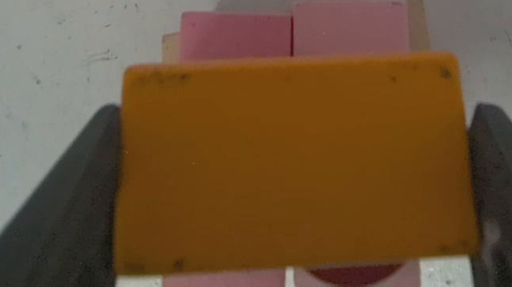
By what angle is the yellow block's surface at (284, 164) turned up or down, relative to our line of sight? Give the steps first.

Normal (right, down, forward): [-0.04, 0.17, -0.98]
Result: 12° down

